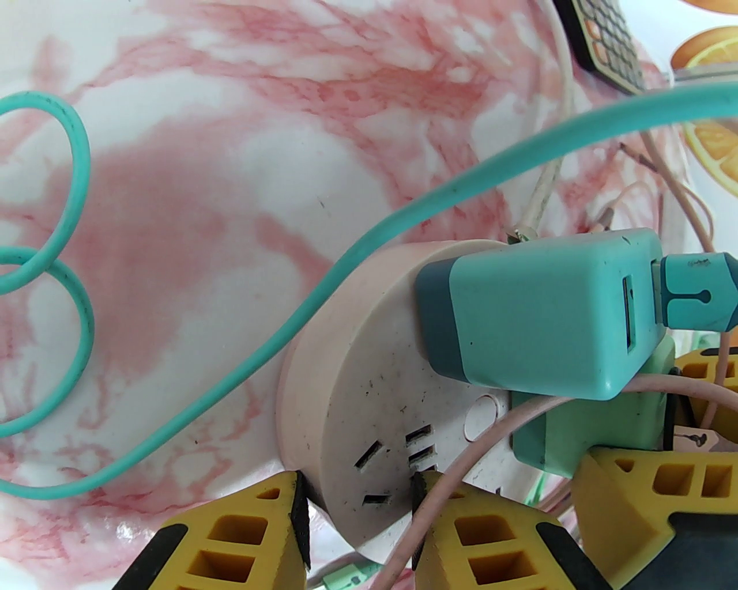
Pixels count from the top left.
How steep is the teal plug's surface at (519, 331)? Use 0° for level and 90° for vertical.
86°
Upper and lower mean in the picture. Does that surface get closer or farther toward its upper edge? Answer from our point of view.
closer
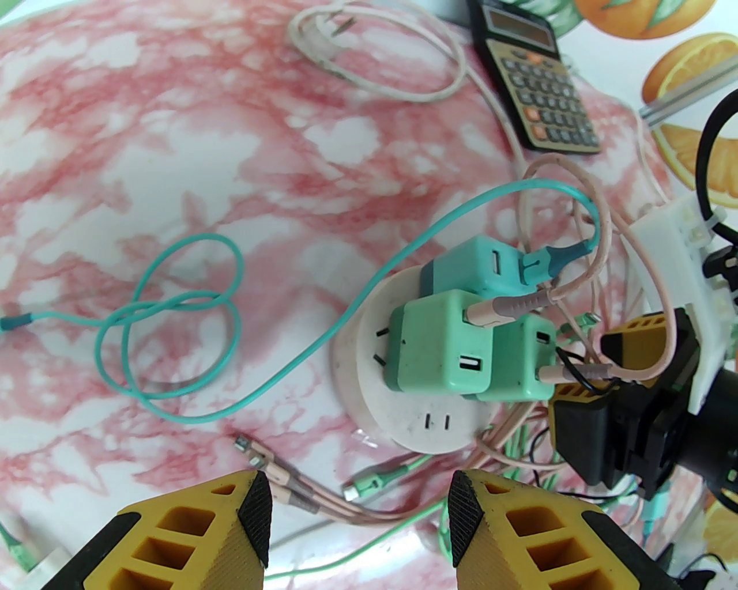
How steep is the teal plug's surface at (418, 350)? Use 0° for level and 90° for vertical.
80°
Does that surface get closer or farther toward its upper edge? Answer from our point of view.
farther
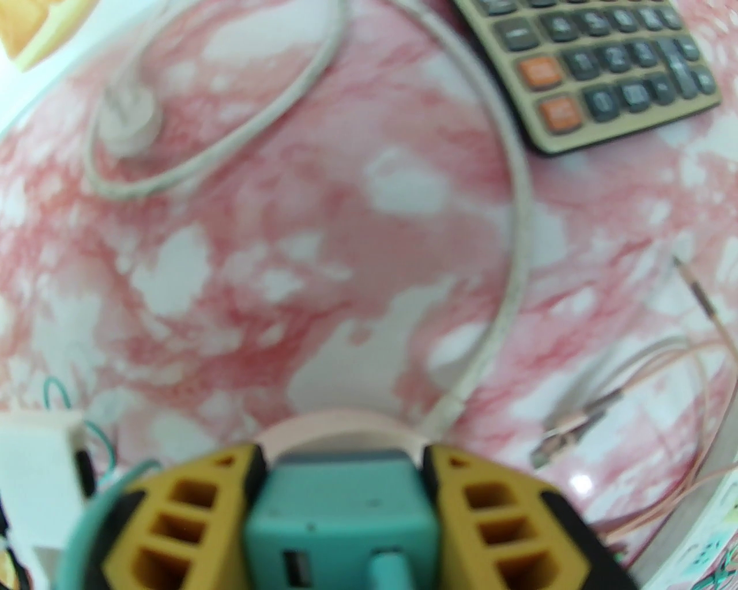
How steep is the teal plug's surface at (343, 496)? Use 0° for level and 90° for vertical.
88°
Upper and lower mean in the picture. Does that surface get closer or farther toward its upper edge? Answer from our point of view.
farther
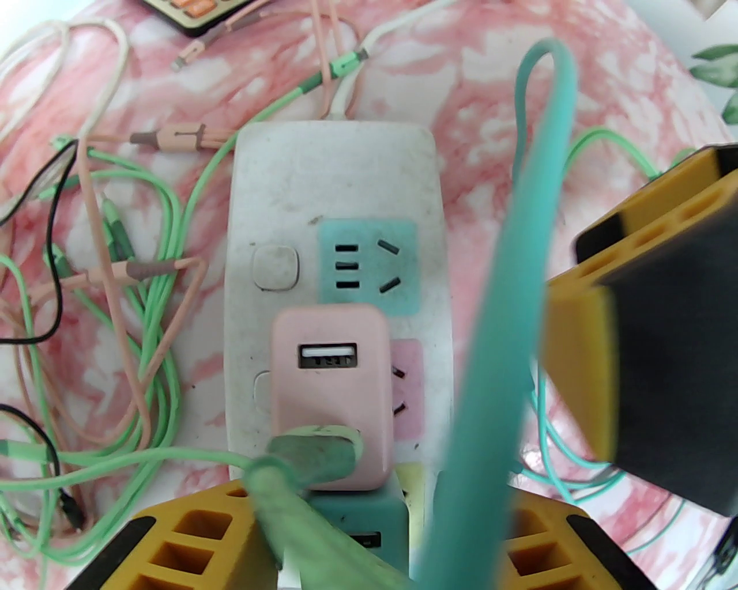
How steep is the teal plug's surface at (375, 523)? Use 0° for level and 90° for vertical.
7°
